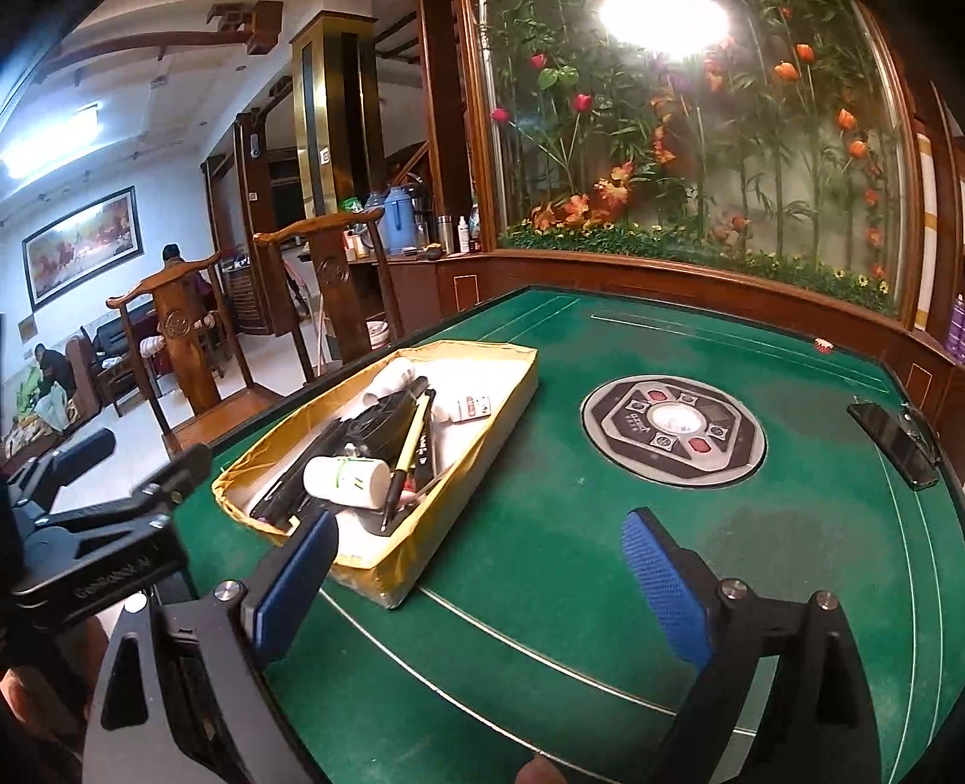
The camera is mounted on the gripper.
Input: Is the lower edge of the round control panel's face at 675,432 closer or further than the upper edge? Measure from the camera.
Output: Closer
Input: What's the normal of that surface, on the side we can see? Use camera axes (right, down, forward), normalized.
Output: (-0.10, -0.87, -0.48)
